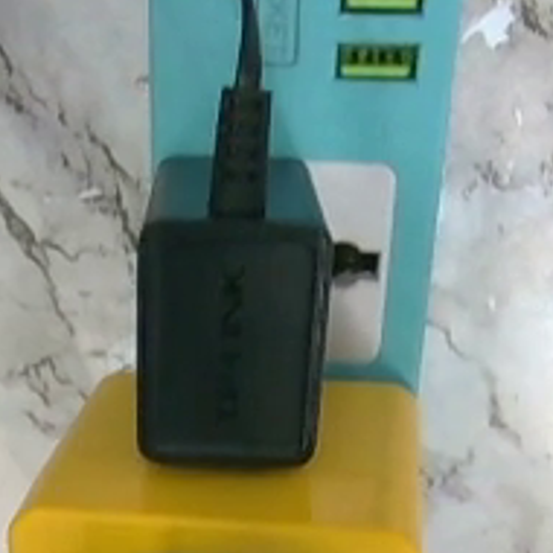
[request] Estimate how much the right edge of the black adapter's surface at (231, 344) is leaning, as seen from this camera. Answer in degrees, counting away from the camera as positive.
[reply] -4
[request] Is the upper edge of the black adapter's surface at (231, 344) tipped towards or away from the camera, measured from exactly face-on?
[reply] towards the camera
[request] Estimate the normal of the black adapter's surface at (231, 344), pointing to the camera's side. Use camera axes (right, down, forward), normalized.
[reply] (-0.02, 0.24, -0.97)
